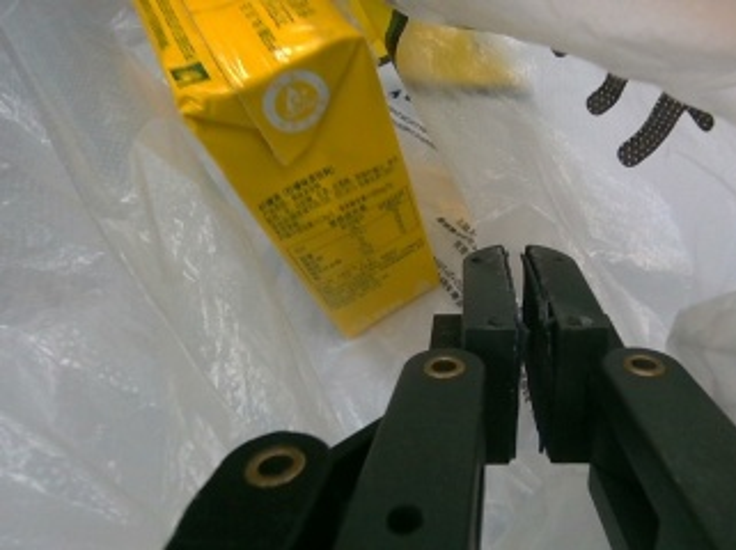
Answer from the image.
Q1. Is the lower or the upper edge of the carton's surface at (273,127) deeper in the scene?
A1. The lower edge.

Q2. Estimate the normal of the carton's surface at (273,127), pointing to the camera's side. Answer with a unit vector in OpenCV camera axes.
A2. (0.39, 0.68, -0.61)

